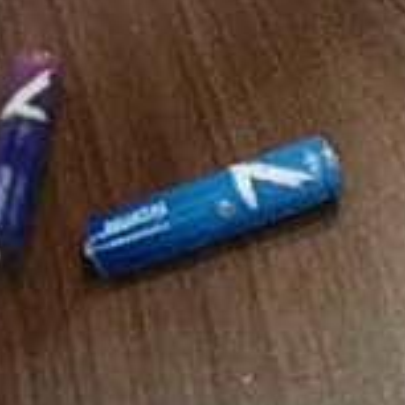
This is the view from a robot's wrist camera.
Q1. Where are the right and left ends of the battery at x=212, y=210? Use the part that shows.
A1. x=338, y=164 and x=85, y=253

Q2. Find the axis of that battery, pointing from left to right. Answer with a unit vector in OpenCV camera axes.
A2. [0.95, -0.32, -0.01]

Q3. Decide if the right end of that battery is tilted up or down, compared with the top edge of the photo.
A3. Up.

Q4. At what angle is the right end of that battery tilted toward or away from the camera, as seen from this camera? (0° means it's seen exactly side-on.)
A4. 0 degrees.

